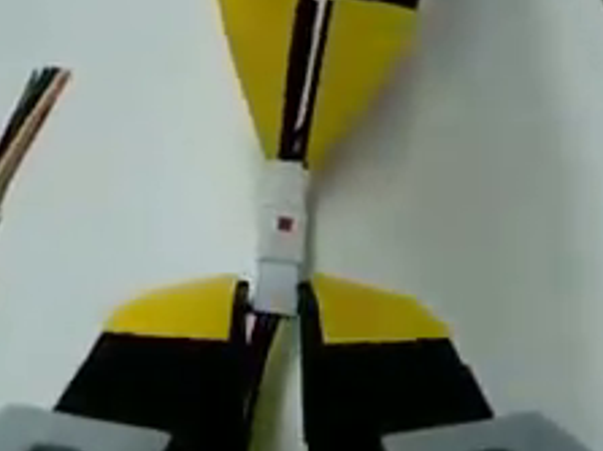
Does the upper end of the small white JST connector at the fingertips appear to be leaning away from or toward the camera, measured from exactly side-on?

Away.

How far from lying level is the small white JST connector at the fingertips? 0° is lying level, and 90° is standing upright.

6°.

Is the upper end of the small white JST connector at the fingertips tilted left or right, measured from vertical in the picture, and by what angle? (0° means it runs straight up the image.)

Right by 5°.

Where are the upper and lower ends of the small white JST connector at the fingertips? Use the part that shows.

(x=288, y=162) and (x=275, y=316)

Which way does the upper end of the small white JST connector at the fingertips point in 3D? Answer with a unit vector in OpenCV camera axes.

x=0.04, y=-0.85, z=0.53

